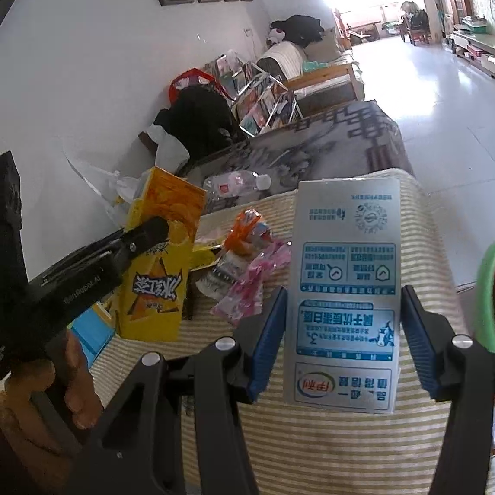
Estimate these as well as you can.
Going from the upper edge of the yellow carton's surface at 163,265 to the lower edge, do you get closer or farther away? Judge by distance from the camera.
Farther away.

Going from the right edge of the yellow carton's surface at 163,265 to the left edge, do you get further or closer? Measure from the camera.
Closer.

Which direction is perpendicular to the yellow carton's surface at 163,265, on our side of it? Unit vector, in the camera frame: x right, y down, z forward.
[0.64, 0.08, -0.76]

